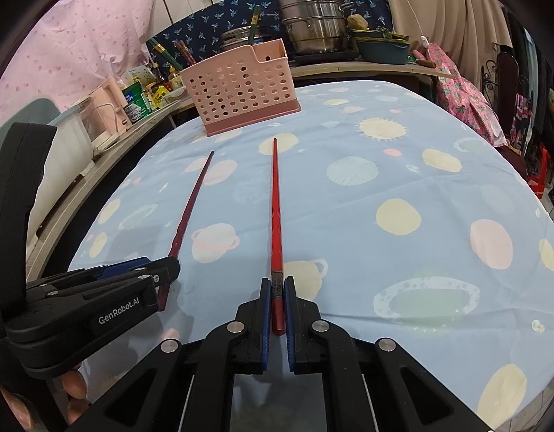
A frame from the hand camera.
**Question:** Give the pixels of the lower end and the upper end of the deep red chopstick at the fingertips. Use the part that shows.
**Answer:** (278,335) and (274,138)

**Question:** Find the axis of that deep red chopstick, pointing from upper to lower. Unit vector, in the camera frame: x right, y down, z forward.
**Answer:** (0.01, 0.66, -0.75)

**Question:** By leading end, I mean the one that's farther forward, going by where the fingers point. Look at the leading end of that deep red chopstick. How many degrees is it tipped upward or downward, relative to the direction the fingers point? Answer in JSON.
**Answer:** {"direction": "up", "degrees": 31}

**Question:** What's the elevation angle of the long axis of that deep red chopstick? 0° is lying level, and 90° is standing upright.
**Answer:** 3 deg.

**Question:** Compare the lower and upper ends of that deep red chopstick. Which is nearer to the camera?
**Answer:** Lower.

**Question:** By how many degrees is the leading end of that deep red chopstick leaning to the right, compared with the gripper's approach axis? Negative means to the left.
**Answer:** -1

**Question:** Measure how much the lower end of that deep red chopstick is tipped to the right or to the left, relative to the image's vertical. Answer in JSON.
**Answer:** {"direction": "right", "degrees": 1}

